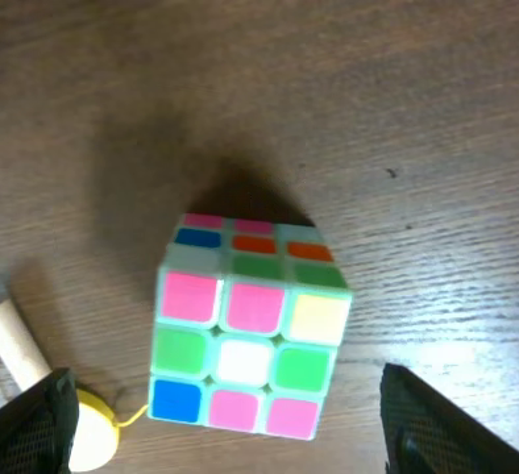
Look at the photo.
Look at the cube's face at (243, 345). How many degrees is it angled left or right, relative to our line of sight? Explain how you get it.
Normal (right, down, forward): (0.05, 0.34, -0.94)
Result: 1° right
